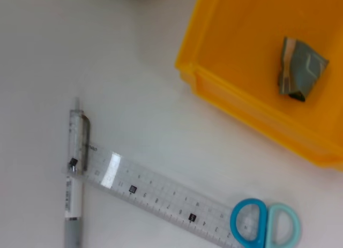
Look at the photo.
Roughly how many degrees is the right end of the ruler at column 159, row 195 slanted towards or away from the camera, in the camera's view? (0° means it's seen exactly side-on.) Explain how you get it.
Ends: right column 245, row 239; left column 76, row 154
Axis, left to right (right, down, forward): [0.90, 0.42, -0.12]
Result: towards by 4°
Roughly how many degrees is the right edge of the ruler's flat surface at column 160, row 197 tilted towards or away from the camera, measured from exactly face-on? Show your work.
Normal (right, down, forward): [-0.01, -0.26, -0.96]
Result: towards by 2°
